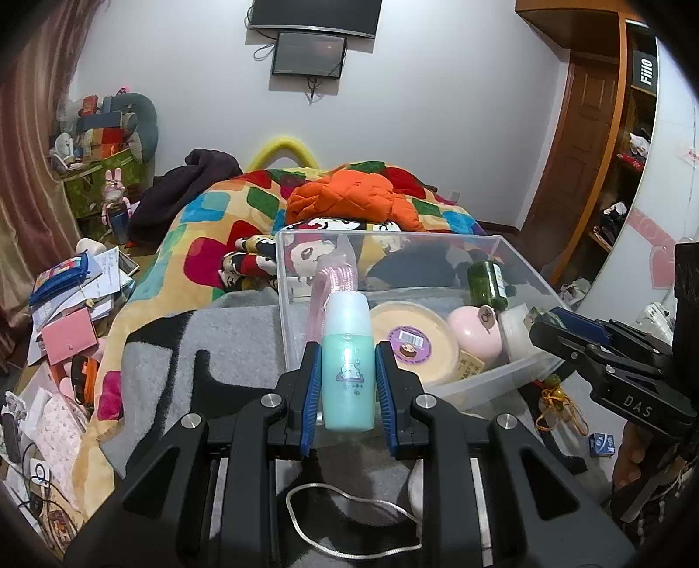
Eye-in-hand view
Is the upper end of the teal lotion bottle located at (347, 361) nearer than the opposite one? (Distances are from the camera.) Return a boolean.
false
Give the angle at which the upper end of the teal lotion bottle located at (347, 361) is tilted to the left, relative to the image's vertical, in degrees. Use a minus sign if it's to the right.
1
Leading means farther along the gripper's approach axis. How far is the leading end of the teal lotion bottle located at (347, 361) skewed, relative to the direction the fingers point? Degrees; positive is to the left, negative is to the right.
1
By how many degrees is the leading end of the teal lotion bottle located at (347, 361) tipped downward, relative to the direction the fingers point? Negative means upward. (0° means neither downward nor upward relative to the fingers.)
-36
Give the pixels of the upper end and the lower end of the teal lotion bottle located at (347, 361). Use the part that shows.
(347, 291) and (348, 432)
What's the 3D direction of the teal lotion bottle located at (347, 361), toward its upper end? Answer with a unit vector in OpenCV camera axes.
(-0.01, -0.79, 0.62)
